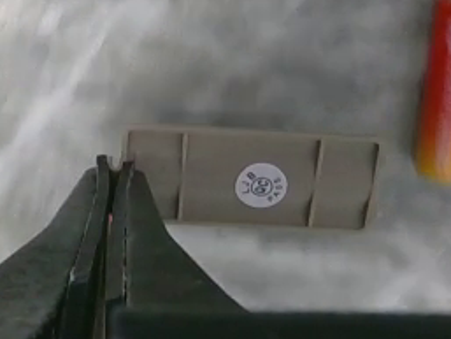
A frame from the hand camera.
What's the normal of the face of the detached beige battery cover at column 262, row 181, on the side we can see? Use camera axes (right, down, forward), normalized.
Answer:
x=0.12, y=0.39, z=-0.91
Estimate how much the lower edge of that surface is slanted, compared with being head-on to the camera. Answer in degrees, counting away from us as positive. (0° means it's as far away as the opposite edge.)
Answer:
24
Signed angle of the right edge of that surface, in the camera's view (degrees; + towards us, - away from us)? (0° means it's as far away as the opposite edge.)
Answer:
-11
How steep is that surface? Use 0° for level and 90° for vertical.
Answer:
6 degrees.
